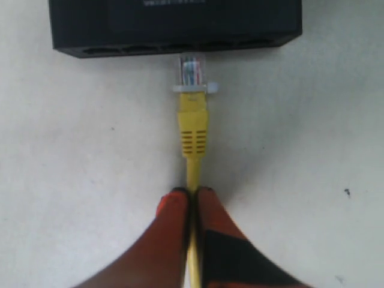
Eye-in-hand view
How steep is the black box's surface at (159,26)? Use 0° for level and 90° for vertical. 2°
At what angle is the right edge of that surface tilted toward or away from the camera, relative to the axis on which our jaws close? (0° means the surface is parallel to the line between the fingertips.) toward by 1°
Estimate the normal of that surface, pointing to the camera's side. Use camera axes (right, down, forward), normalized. [-0.01, 0.18, -0.98]
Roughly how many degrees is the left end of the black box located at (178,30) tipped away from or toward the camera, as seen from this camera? away by 2°
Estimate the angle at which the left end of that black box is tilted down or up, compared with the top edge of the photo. down by 2°
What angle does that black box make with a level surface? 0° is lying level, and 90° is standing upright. 0°
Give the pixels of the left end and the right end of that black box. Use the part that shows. (51,34) and (302,24)
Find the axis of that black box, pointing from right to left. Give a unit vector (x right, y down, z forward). [-1.00, 0.04, 0.00]
